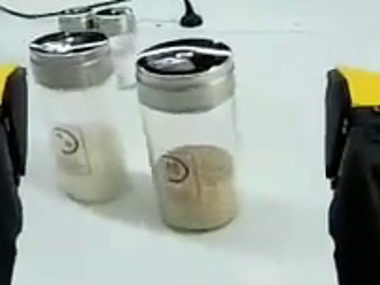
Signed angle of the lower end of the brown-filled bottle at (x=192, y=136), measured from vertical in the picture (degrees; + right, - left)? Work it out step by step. Ends: lower (x=203, y=231); upper (x=181, y=39)
Result: 6
